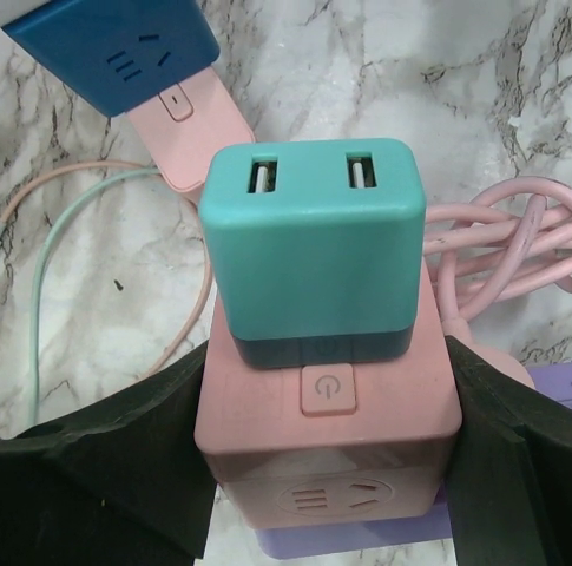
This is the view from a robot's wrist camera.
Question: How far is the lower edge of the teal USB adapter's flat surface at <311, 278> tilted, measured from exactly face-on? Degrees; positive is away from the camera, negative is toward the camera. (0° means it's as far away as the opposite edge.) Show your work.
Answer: Normal (right, down, forward): [-0.04, 0.68, -0.73]
Result: 42

